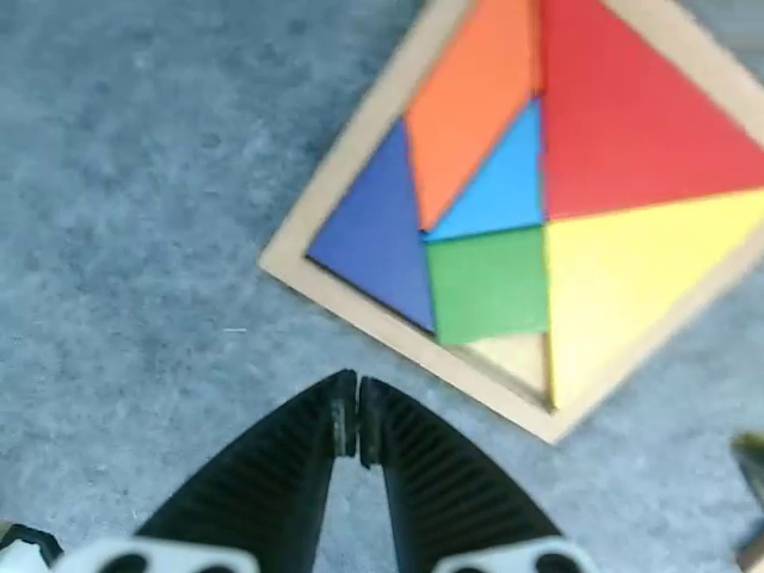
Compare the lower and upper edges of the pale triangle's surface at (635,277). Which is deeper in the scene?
the lower edge
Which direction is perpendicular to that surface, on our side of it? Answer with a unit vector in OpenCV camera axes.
(-0.02, 0.45, -0.89)
